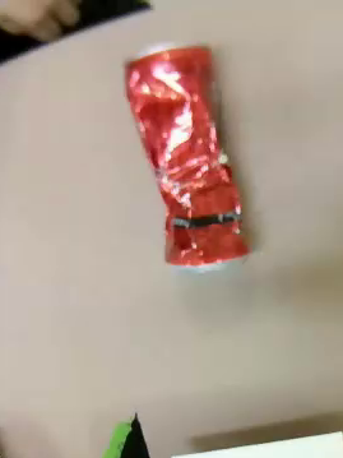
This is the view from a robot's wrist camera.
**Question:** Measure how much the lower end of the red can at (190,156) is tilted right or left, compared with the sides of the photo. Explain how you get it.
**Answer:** Ends: lower (216,264); upper (164,48)
Result: 13° right

